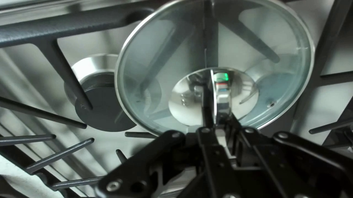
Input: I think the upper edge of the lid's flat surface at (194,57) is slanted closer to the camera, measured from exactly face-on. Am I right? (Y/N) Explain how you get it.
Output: Normal (right, down, forward): x=0.11, y=0.61, z=-0.78
Result: Y
